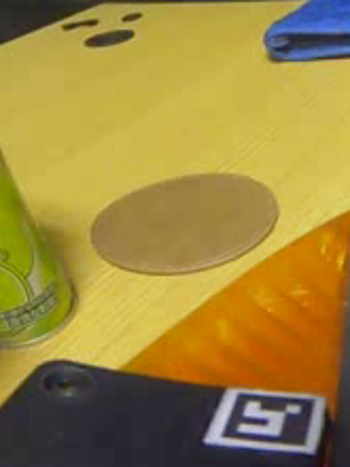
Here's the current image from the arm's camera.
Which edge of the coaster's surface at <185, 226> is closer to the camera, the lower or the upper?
the lower edge
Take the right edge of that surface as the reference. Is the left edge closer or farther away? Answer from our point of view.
farther away
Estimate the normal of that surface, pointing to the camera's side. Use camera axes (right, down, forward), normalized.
x=-0.27, y=-0.79, z=-0.55
